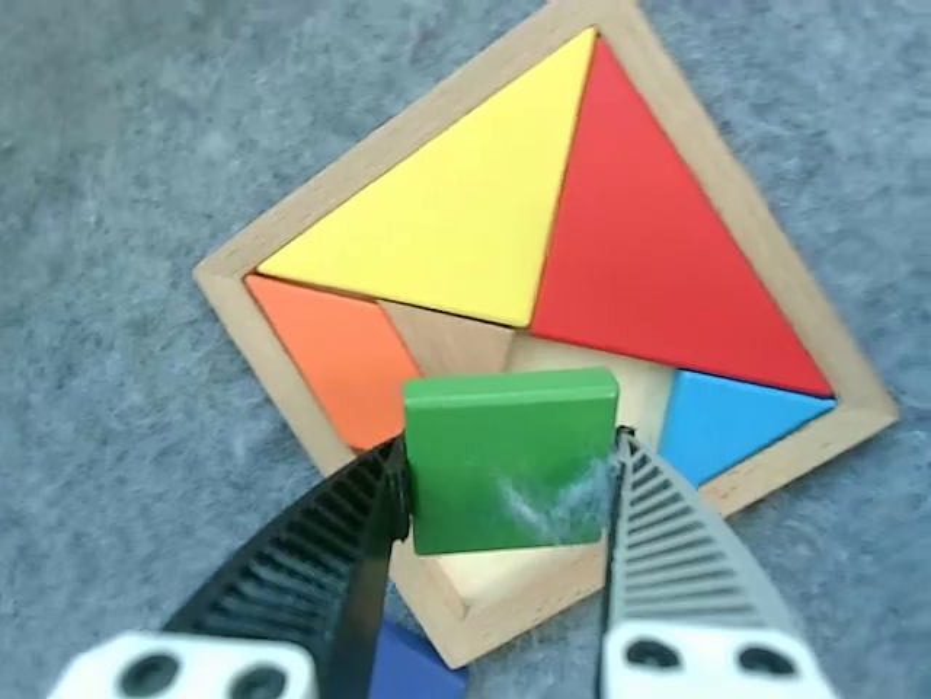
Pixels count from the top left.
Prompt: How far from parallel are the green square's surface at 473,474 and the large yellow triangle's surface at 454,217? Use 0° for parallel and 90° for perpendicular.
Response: 19°.

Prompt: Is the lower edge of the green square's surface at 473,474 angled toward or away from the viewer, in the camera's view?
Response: Away.

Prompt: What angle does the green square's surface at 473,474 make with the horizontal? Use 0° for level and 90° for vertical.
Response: 19°.

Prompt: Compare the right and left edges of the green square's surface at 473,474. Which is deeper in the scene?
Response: Left.

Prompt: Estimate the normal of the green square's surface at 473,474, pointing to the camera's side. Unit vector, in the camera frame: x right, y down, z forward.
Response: x=-0.14, y=0.38, z=-0.91

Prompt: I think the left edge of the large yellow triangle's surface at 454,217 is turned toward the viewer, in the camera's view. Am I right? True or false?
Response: False.

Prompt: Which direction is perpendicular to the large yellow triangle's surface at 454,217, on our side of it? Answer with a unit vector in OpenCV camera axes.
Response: x=-0.16, y=0.05, z=-0.99

